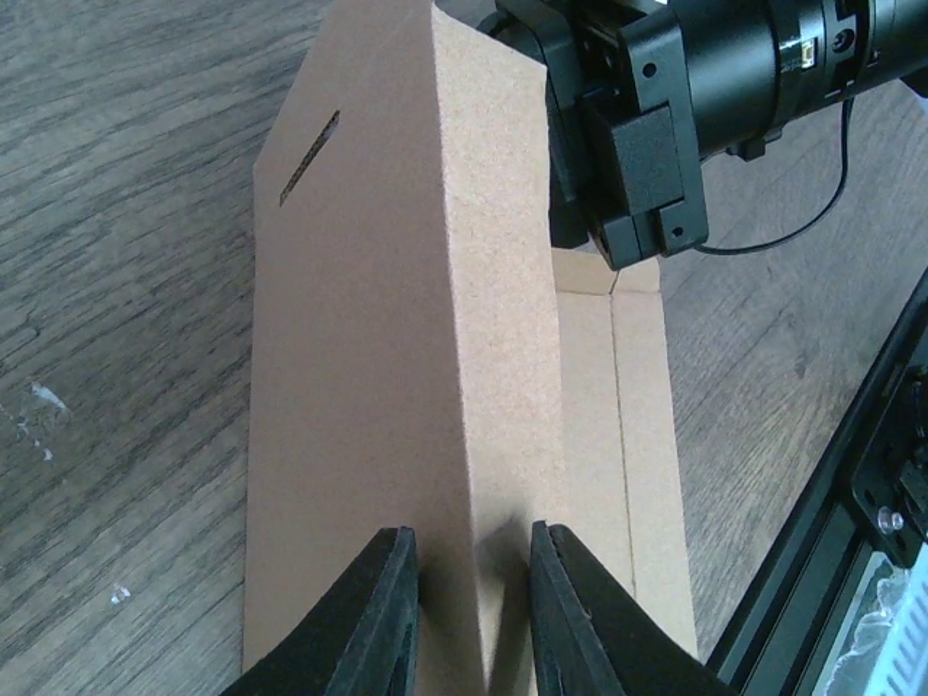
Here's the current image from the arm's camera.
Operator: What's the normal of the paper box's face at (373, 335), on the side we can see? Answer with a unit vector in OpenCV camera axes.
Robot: (-0.82, -0.05, -0.56)
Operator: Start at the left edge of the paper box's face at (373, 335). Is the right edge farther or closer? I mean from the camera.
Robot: Closer.
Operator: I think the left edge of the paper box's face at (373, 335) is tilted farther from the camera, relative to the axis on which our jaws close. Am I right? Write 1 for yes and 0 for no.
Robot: 1
